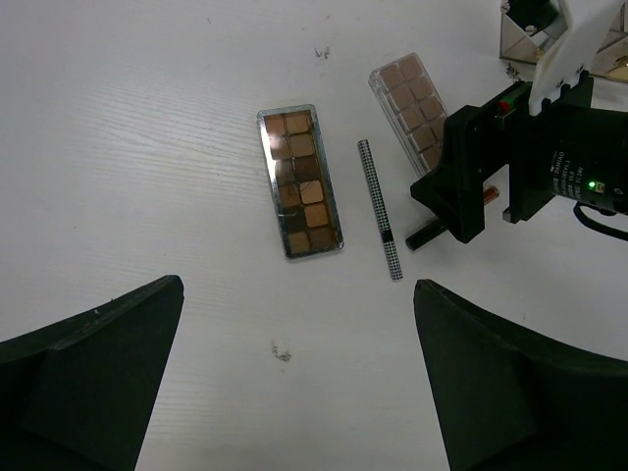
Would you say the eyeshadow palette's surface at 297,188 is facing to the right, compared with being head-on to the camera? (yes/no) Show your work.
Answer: Normal (right, down, forward): [0.19, -0.08, -0.98]
Result: Yes
